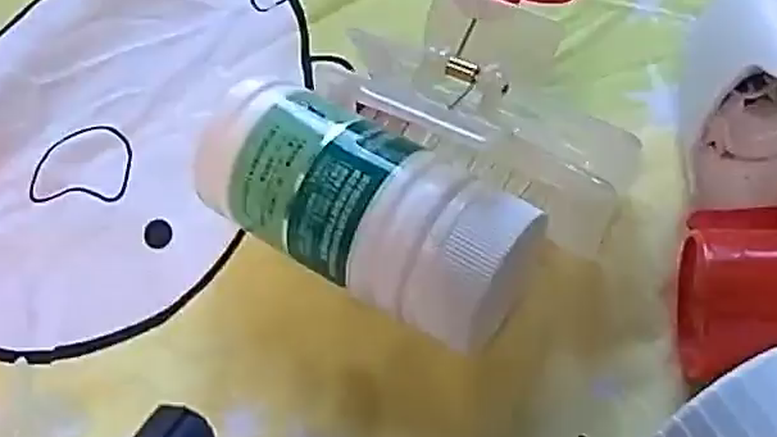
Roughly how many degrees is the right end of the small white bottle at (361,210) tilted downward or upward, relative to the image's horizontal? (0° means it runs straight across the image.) 31 degrees down.
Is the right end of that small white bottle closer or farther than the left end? Closer.
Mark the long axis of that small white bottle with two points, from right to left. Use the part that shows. (516,298) and (210,118)
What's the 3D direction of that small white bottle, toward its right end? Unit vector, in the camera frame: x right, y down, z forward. [0.81, 0.47, -0.36]
